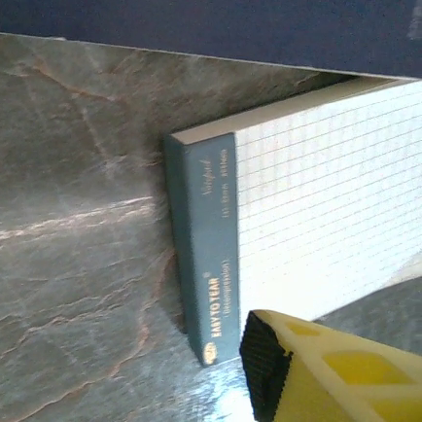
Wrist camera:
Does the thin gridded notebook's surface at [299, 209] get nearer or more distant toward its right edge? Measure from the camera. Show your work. Normal (right, down, forward): [0.48, 0.43, -0.76]
Result: more distant
